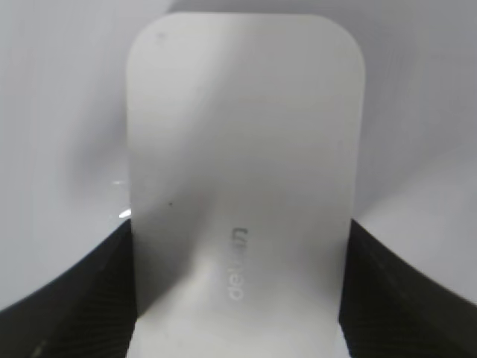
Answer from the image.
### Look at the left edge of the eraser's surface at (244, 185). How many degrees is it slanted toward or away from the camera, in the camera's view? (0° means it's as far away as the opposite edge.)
Away by 1 deg.

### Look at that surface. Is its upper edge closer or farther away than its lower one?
Closer.

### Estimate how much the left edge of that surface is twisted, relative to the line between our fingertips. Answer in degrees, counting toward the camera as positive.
-3

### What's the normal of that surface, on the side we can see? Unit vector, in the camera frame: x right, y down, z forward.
[-0.03, 0.23, -0.97]

